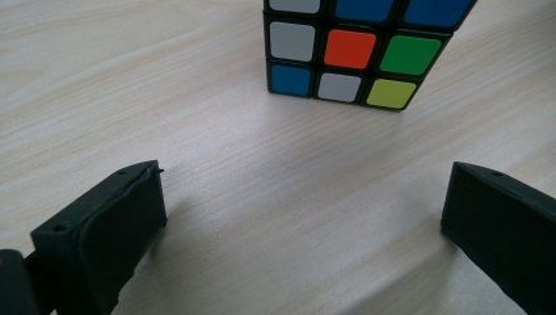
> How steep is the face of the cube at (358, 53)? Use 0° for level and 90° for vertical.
87°
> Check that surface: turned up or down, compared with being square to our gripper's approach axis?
down
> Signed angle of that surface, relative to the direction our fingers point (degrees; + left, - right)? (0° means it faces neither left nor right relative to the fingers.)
14
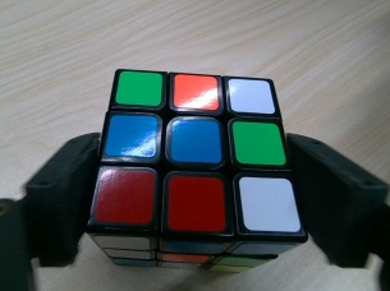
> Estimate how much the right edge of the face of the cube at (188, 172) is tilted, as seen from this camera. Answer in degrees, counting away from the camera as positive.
6
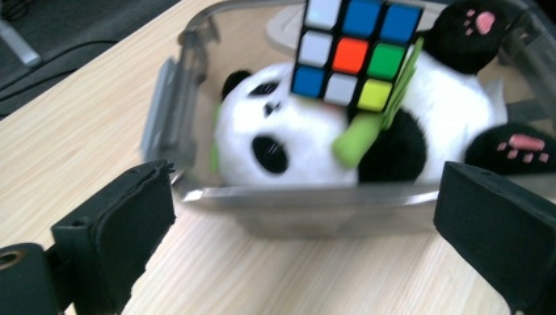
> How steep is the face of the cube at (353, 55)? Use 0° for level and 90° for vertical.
57°
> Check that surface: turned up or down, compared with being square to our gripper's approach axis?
down
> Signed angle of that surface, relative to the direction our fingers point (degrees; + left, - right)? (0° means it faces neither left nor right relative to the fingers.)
14
